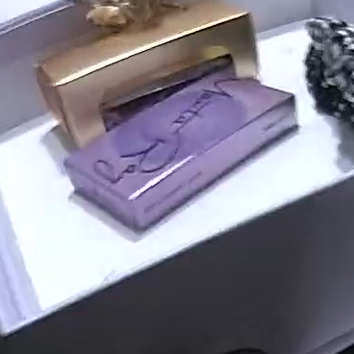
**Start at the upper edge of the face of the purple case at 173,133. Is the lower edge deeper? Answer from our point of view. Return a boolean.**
false

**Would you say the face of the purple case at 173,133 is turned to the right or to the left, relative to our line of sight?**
to the left

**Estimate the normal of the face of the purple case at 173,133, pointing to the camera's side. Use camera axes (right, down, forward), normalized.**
(-0.21, -0.79, -0.57)

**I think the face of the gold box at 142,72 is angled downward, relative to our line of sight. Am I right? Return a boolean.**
true

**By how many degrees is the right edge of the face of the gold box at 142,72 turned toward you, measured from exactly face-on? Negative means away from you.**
-22

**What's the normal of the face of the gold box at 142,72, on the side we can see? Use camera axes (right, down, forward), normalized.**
(0.42, 0.38, -0.82)

